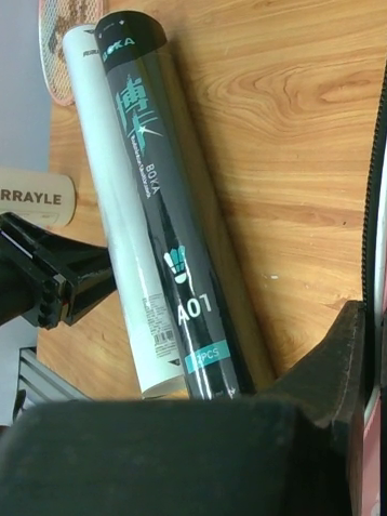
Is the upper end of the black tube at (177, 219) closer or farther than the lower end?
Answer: farther
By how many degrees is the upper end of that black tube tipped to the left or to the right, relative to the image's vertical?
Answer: 14° left
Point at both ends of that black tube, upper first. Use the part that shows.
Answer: (126, 12) and (223, 401)
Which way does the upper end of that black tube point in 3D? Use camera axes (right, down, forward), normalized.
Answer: x=-0.22, y=-0.90, z=0.39
